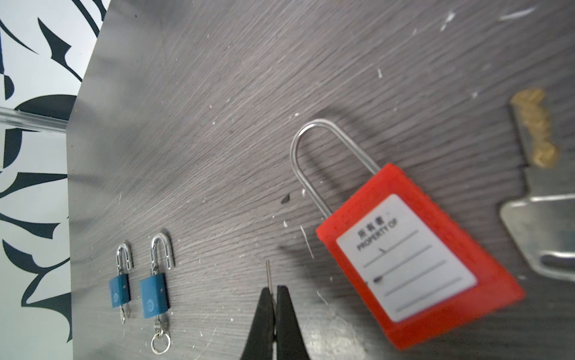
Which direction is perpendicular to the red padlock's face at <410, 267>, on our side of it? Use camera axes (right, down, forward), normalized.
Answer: (-0.56, -0.05, -0.83)
